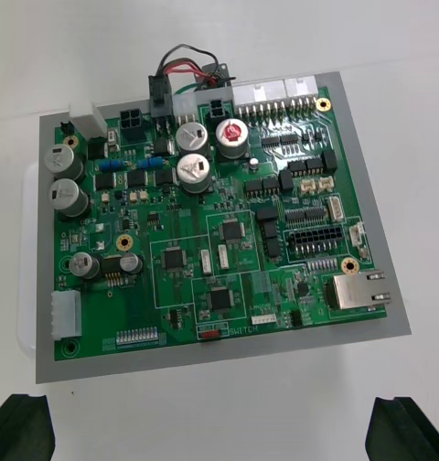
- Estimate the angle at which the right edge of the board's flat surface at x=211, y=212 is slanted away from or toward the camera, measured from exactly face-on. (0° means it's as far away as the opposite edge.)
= toward by 5°
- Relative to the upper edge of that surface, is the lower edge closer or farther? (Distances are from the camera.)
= closer
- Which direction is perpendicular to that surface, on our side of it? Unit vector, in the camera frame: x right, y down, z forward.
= [-0.06, -0.28, -0.96]
